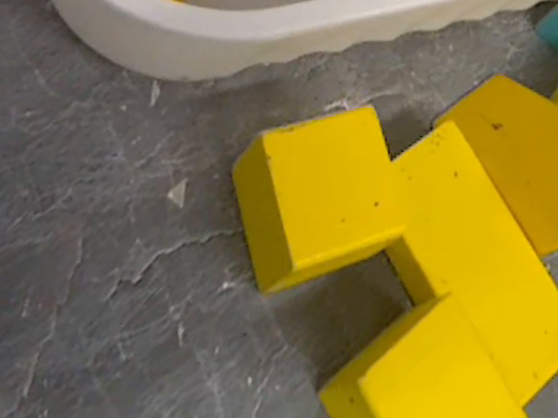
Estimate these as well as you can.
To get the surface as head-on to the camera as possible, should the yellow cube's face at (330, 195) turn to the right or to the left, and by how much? Turn it 19° left.
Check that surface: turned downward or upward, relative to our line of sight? Up.
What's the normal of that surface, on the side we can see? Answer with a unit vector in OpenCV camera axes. [0.27, -0.23, -0.94]
